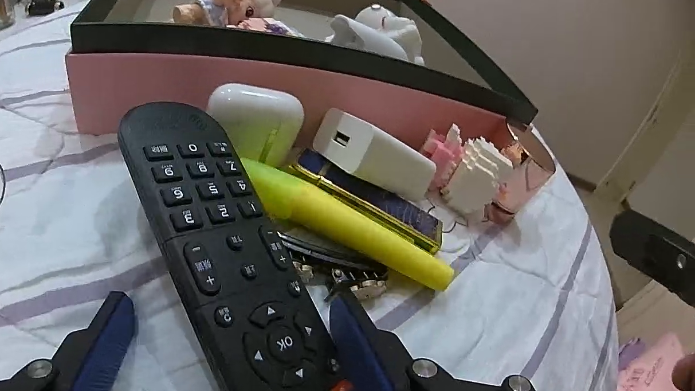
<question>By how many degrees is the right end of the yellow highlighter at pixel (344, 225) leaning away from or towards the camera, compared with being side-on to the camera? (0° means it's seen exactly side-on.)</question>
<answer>6 deg away from the camera.</answer>
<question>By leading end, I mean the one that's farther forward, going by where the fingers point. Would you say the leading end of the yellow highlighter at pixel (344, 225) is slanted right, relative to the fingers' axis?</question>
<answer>No.</answer>
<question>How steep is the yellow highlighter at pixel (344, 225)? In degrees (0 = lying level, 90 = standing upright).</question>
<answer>1 deg.</answer>
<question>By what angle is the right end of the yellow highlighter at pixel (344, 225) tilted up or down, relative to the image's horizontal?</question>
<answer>28 deg down.</answer>
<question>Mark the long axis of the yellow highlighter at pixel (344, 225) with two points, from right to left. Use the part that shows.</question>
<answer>(450, 284) and (235, 169)</answer>
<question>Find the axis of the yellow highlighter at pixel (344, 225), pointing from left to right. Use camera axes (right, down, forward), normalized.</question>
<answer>x=0.89, y=0.46, z=0.06</answer>
